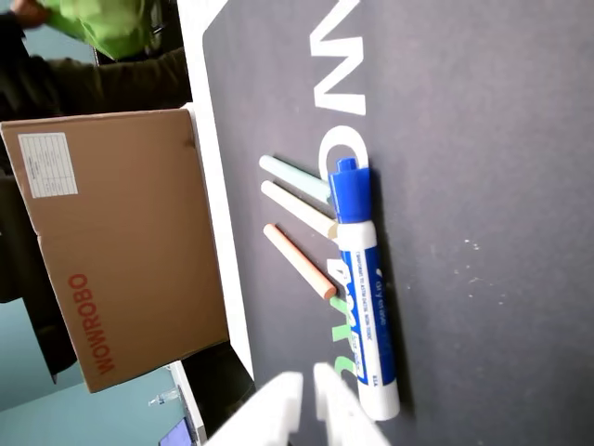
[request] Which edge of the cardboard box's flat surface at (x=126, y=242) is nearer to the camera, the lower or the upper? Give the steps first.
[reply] Normal (right, down, forward): (0.50, 0.21, -0.84)
Result: Upper.
